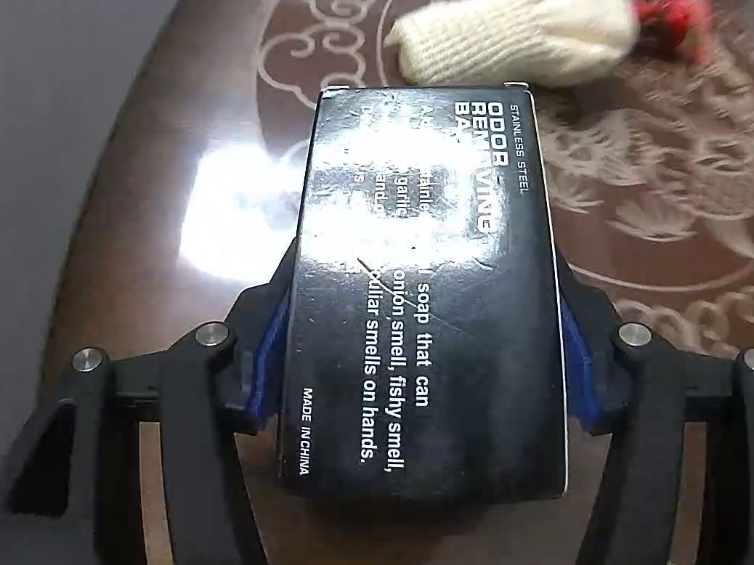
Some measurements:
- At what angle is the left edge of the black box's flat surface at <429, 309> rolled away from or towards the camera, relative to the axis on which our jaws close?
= away from the camera by 1°
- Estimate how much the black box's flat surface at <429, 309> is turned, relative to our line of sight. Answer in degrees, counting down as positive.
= -14
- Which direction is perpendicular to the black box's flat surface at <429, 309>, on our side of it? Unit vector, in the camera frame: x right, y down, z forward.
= (-0.09, -0.31, -0.95)
